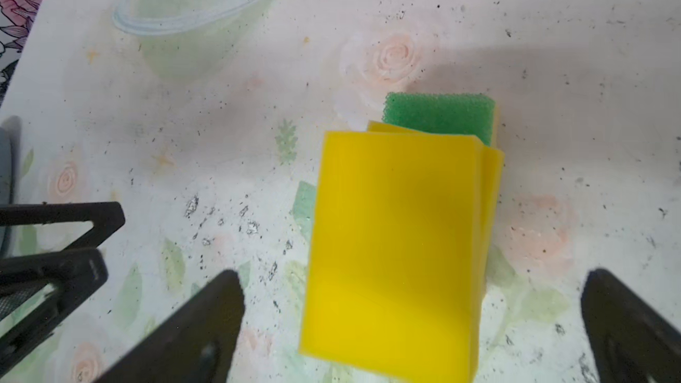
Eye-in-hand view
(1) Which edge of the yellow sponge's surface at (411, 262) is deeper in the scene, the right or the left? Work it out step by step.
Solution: Normal (right, down, forward): (-0.49, -0.03, -0.87)
Result: left
